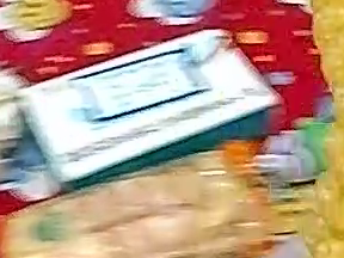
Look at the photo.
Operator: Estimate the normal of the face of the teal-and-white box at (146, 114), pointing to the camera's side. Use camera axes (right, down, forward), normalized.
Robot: (0.02, -0.67, -0.75)
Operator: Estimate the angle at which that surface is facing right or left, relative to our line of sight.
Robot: 0 degrees
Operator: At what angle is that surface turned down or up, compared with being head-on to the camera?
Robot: 43 degrees up
